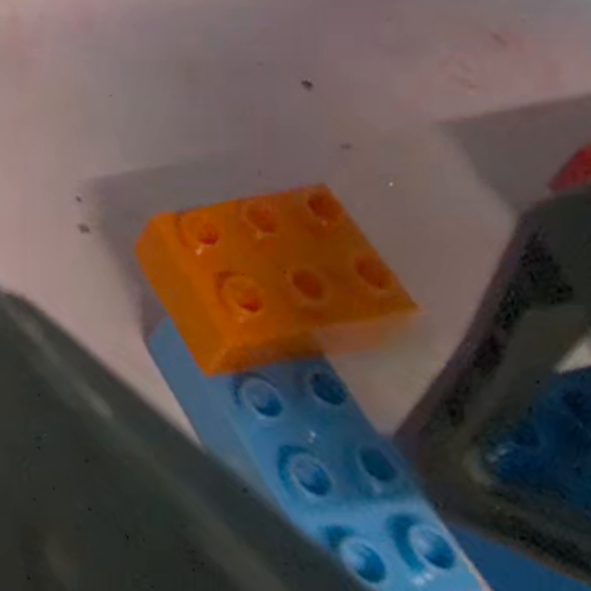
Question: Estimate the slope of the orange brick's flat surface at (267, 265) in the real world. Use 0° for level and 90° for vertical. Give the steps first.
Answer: Normal (right, down, forward): (0.34, -0.50, -0.80)
Up: (0.37, -0.44, -0.82)
Result: 4°

